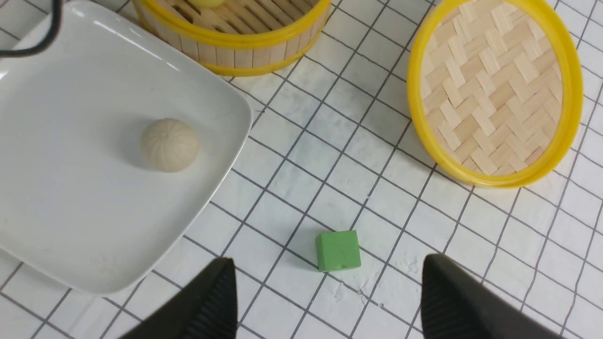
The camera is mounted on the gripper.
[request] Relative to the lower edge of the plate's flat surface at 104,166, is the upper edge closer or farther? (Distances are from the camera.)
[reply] Farther
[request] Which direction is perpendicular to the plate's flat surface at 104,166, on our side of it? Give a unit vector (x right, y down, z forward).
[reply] (0.13, -0.31, -0.94)
